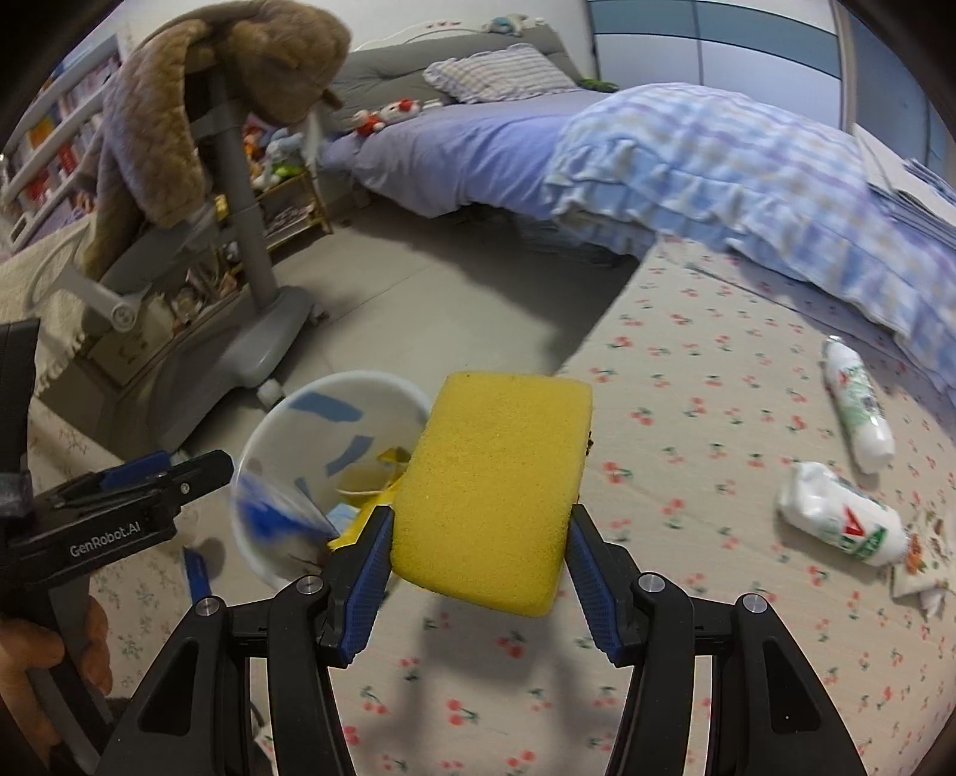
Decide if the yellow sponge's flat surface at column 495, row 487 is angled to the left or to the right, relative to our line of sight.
Left
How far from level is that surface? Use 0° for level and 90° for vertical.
2°
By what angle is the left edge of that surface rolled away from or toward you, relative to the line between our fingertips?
11° away
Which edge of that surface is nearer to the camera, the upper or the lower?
Lower
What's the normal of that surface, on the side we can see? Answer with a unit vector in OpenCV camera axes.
x=-0.19, y=-0.62, z=-0.76
